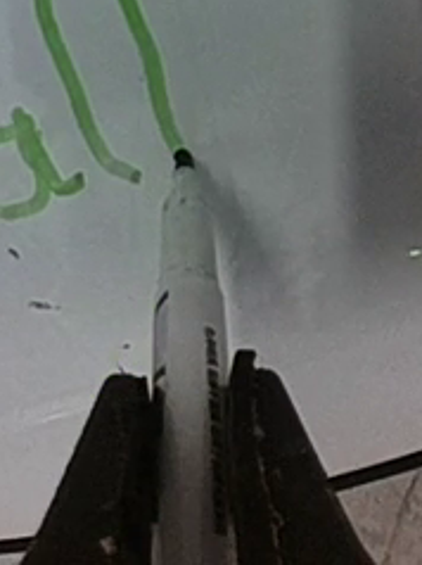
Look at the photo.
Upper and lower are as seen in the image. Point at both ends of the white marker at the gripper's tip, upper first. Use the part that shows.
[187, 150] and [194, 564]

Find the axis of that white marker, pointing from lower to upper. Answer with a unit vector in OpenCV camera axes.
x=-0.03, y=-0.49, z=0.87

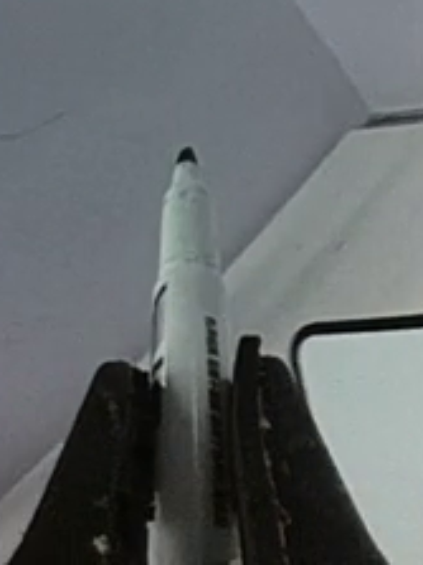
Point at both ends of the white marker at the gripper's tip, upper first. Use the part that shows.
[188, 150] and [194, 564]

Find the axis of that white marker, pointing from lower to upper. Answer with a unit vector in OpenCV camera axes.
x=-0.03, y=-0.60, z=0.80

